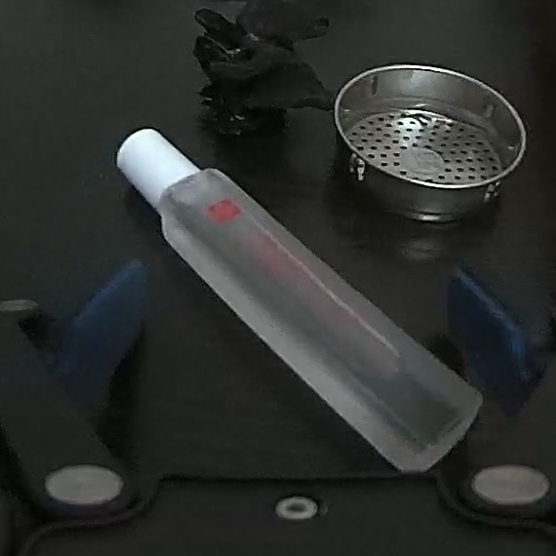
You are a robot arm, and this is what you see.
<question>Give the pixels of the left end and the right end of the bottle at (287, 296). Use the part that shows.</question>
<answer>(127, 139) and (454, 444)</answer>
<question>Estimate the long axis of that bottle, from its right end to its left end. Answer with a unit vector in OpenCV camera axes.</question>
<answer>x=-0.65, y=-0.62, z=0.44</answer>
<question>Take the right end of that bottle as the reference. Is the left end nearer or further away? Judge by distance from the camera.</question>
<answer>Further away.</answer>
